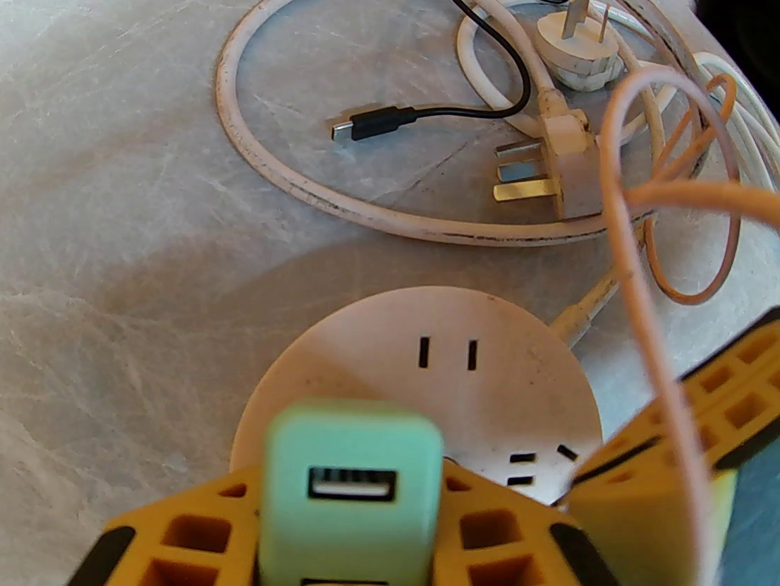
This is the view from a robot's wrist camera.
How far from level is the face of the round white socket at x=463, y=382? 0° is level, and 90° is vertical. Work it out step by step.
Normal (right, down, forward): x=0.17, y=-0.17, z=-0.97
Up: x=0.18, y=-0.20, z=-0.96
Result: 2 degrees
